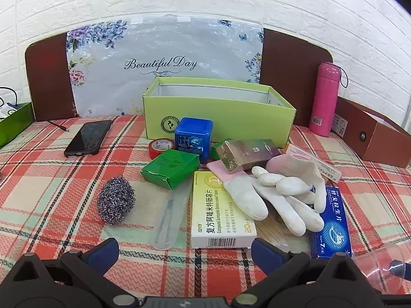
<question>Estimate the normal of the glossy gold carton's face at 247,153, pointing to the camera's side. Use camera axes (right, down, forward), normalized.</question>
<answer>(0.59, -0.54, -0.60)</answer>
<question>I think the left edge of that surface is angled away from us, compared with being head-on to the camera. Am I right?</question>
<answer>nope</answer>
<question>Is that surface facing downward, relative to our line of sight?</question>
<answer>nope</answer>
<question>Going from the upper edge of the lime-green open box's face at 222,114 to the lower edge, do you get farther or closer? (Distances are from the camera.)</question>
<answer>farther</answer>
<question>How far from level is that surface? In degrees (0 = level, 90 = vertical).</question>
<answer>88 deg</answer>
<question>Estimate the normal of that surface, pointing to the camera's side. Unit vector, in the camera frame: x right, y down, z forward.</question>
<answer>(0.02, 0.57, -0.82)</answer>
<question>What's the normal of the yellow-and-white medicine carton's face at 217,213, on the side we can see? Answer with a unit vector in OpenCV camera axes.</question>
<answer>(0.01, -0.89, -0.45)</answer>
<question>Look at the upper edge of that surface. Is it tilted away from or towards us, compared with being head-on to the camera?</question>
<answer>away from us</answer>
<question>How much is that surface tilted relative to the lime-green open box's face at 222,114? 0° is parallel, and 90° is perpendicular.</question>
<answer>82 deg</answer>
